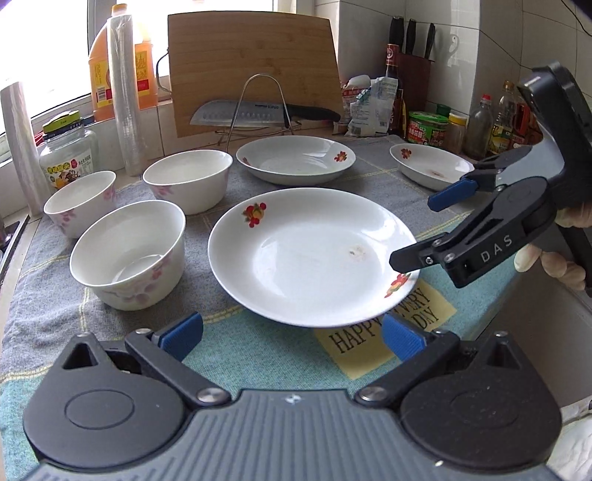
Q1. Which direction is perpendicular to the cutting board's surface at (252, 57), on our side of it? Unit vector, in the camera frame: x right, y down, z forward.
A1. x=0.48, y=0.25, z=-0.84

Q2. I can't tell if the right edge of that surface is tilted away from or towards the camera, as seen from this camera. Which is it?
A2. away from the camera

